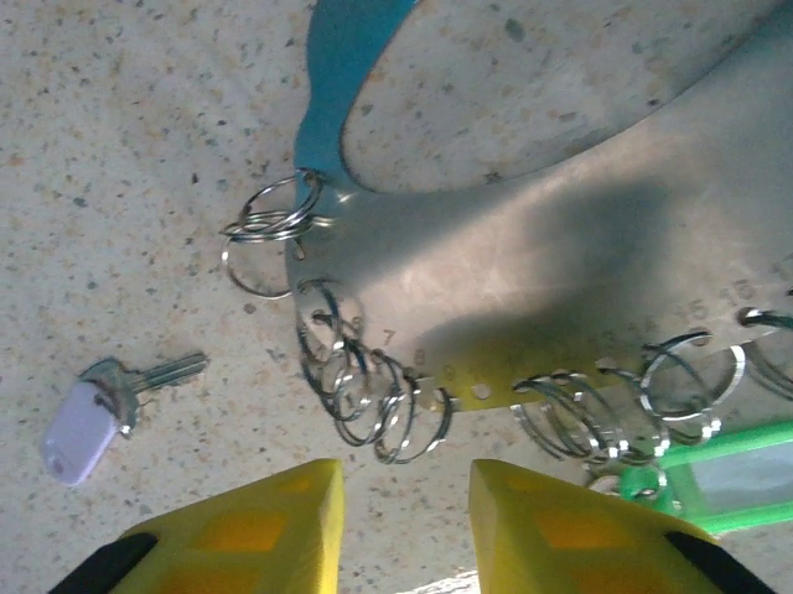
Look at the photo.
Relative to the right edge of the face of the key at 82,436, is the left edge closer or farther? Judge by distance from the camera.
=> farther
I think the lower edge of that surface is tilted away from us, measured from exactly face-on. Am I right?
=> yes
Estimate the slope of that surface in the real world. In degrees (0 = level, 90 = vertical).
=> 4°
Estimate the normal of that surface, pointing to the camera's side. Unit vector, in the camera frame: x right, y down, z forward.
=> (-0.33, 0.24, -0.92)
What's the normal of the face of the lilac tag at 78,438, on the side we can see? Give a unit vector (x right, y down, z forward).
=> (-0.33, 0.23, -0.92)
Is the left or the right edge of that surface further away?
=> left
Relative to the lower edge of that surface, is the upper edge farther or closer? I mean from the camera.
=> closer
